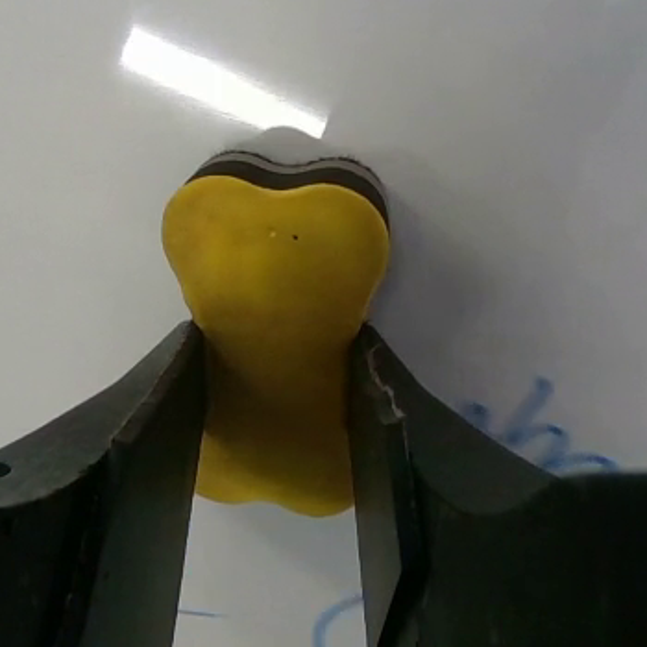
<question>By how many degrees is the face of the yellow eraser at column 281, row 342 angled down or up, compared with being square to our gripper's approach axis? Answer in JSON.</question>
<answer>{"direction": "up", "degrees": 24}</answer>
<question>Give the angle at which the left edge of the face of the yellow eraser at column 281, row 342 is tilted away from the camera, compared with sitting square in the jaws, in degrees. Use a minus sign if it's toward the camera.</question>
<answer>4</answer>
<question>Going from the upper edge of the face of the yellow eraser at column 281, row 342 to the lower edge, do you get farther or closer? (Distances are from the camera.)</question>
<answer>Farther.</answer>
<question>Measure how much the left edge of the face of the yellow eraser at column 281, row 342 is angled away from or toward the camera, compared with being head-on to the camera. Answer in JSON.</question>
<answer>{"direction": "away", "degrees": 7}</answer>
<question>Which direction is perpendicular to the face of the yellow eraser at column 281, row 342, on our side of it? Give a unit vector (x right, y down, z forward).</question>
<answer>x=-0.05, y=0.53, z=-0.85</answer>
